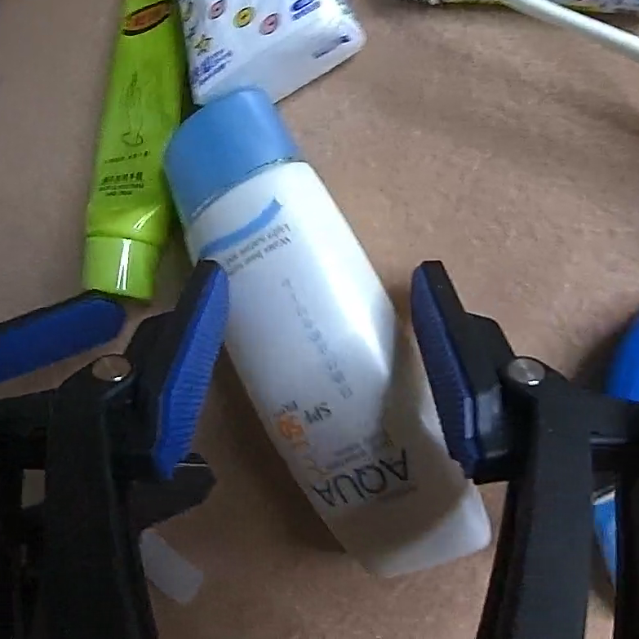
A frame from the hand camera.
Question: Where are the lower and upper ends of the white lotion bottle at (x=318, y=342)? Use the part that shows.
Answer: (x=435, y=573) and (x=213, y=100)

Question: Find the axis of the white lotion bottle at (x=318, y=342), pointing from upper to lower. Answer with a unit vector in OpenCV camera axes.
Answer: (0.41, 0.90, -0.12)

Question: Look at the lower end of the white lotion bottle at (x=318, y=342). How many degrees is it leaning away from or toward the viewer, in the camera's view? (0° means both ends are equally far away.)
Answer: 6° toward the viewer.

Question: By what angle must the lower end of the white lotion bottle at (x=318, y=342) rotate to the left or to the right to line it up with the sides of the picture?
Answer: Turn it 25° to the left.

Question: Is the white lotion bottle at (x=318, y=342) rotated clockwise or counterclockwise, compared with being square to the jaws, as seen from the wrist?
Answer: Counterclockwise.

